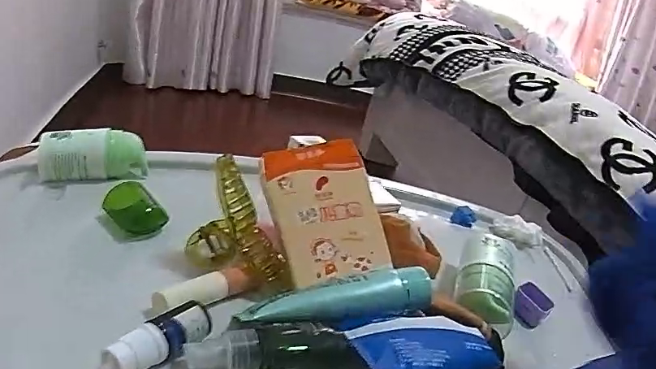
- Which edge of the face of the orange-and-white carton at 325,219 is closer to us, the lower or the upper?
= Lower
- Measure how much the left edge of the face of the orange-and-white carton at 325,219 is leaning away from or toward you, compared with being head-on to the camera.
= Toward by 12°
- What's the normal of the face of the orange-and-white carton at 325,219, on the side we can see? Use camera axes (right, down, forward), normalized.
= [0.21, -0.33, -0.92]
